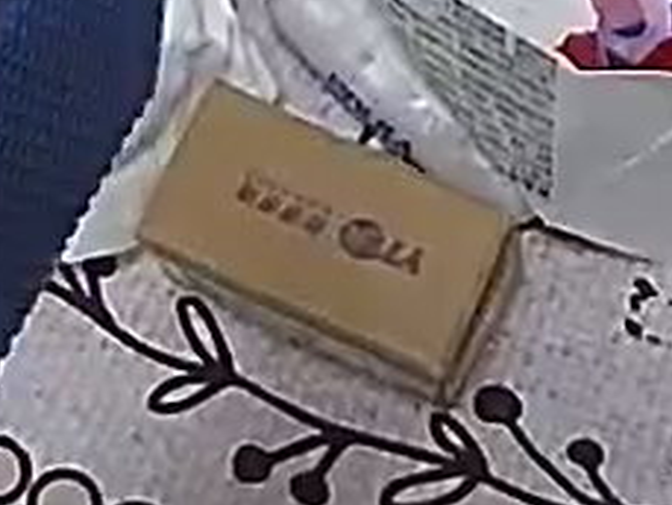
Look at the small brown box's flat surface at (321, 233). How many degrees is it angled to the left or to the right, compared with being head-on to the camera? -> 5° left
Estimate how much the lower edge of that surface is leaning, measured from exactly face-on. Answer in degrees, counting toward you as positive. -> 14
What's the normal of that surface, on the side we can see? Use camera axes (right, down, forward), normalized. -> [-0.07, -0.24, -0.97]
